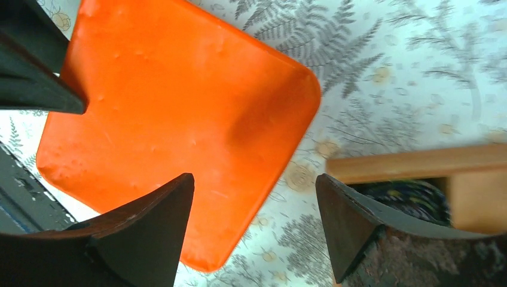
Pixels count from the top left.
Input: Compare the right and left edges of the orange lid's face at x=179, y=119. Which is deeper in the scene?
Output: the left edge
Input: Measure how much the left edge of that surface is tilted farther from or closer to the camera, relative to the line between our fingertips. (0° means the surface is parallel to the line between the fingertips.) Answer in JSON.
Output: {"direction": "farther", "degrees": 7}
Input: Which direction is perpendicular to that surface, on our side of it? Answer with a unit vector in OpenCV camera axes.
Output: [-0.14, 0.19, -0.97]
